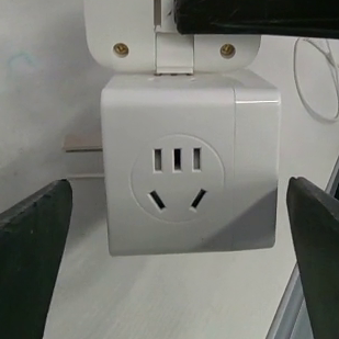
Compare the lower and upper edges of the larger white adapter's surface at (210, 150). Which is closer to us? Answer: The upper edge.
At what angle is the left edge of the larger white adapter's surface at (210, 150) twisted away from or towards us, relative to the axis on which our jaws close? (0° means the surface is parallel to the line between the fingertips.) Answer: Towards us by 5°.
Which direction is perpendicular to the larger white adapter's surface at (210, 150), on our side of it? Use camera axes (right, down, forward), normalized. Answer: x=0.02, y=0.28, z=-0.96
